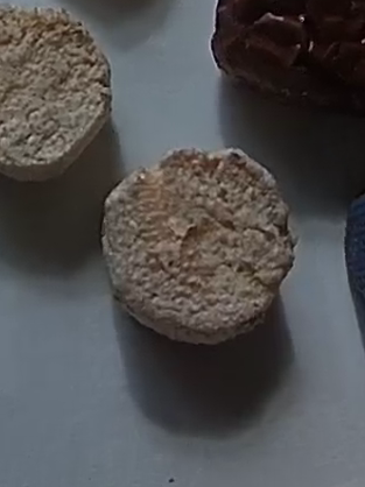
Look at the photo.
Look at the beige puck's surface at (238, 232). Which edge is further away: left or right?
The right edge
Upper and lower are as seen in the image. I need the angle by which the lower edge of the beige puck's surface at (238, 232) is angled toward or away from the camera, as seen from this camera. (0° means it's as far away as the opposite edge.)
Toward the camera by 5 deg
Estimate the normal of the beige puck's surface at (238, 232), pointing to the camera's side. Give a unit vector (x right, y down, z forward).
(0.16, -0.07, -0.99)
